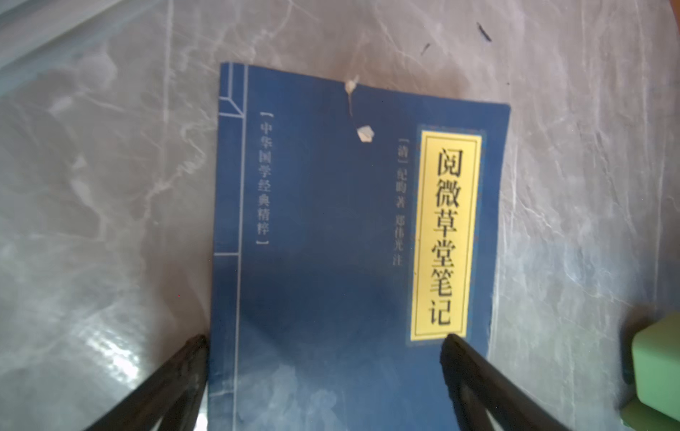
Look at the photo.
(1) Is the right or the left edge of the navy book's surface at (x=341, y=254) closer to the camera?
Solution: the left edge
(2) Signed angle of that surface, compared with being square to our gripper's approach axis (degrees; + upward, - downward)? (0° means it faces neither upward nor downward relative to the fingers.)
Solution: 25
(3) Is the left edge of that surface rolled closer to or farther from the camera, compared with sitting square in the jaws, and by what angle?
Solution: closer to the camera by 14 deg
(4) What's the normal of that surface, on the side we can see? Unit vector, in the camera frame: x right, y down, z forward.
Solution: [0.30, 0.05, -0.95]
